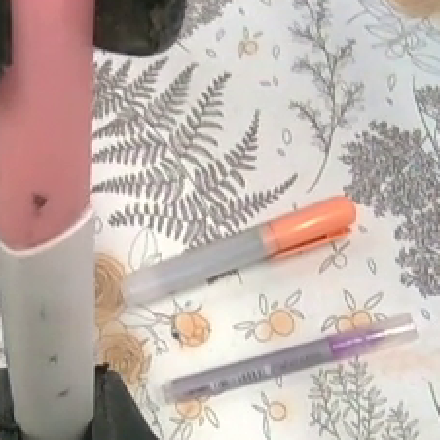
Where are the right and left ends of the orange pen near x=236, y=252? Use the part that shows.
x=356, y=208 and x=123, y=294
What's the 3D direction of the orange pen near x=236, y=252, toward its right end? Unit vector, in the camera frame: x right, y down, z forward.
[0.94, -0.35, 0.01]
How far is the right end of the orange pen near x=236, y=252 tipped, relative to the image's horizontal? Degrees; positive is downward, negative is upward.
-20
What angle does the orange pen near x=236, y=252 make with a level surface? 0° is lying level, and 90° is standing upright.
1°
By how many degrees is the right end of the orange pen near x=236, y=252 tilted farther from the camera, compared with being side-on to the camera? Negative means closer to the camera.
1
